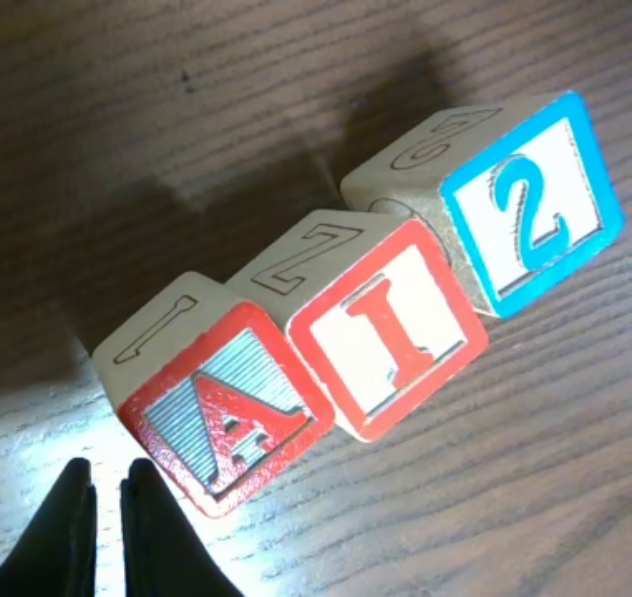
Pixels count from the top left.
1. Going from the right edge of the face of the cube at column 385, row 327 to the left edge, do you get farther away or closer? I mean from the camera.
Closer
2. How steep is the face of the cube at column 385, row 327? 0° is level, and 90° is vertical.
1 deg
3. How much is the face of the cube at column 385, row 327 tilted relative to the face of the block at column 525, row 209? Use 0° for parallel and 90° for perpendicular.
1 deg
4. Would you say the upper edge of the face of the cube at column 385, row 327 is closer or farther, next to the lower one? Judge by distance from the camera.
Closer
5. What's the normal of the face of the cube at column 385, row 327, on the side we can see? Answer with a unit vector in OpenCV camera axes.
(0.49, 0.20, -0.85)
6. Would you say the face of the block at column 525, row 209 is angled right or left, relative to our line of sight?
Right
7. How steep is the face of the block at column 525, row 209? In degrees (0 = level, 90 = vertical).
1 deg
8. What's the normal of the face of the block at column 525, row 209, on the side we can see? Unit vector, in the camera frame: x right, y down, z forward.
(0.50, 0.18, -0.85)
